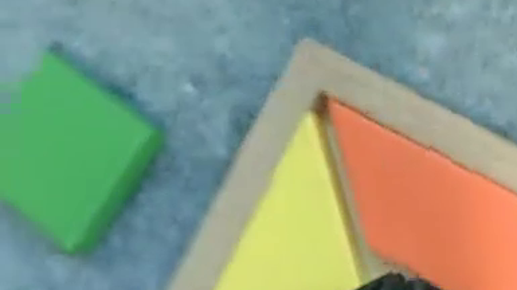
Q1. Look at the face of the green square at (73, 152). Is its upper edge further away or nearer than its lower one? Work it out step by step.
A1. Normal (right, down, forward): x=-0.38, y=-0.15, z=-0.91
Result: further away

